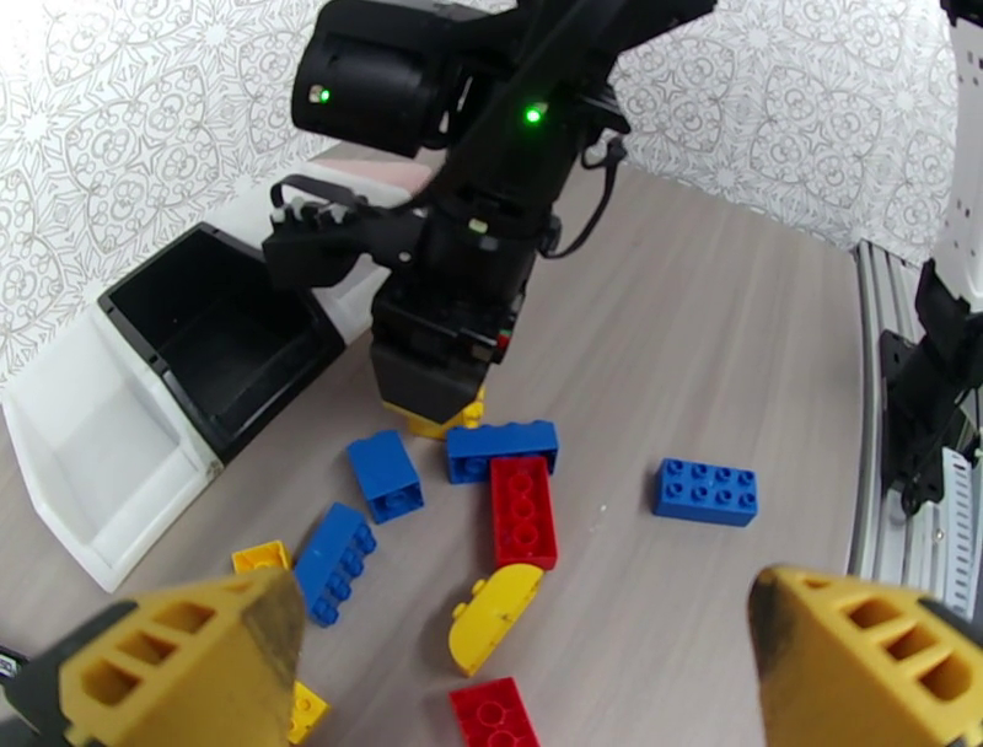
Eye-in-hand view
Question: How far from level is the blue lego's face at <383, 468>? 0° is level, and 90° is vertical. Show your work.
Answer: Normal (right, down, forward): (-0.03, -0.66, -0.75)
Up: (0.02, -0.66, -0.75)
Result: 3 degrees

